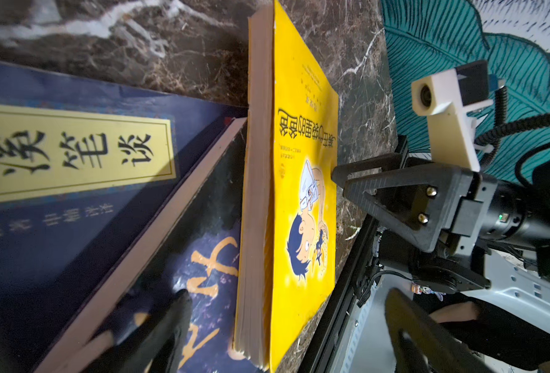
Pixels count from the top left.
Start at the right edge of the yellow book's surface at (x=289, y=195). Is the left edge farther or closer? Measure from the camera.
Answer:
closer
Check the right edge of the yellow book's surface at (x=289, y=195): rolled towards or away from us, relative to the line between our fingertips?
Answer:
away
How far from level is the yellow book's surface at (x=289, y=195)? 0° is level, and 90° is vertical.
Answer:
12°
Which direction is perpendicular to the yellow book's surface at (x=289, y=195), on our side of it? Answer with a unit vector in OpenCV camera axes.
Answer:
(0.87, -0.01, -0.50)
